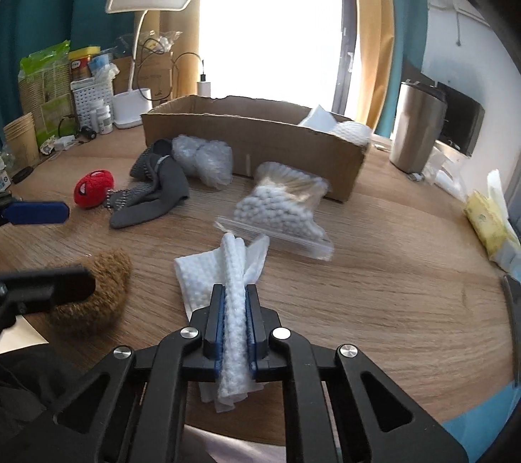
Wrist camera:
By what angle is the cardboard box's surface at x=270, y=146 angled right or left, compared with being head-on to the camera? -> 17° left
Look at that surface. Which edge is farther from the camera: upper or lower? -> lower
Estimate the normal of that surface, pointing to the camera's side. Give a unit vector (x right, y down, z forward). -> x=-0.31, y=0.74, z=-0.60
